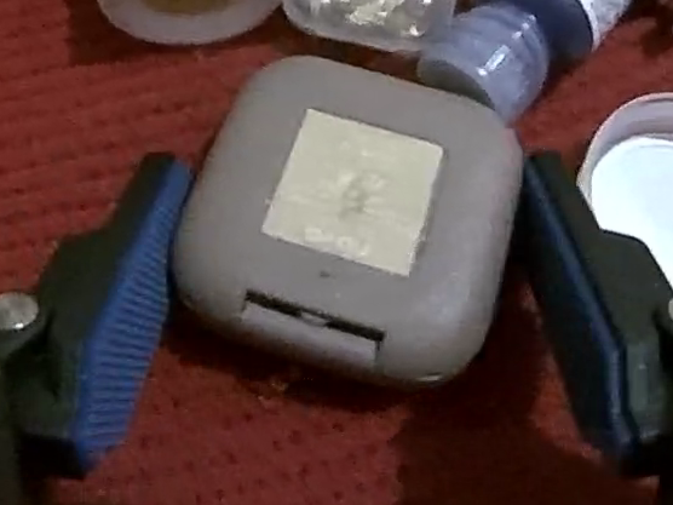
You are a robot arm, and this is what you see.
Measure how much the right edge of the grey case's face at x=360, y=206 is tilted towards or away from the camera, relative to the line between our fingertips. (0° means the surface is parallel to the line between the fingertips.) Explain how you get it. Normal (right, down, forward): (0.01, -0.34, -0.94)
Line between the fingertips: (1.00, 0.01, -0.01)
Result: Away from the camera by 1 degree
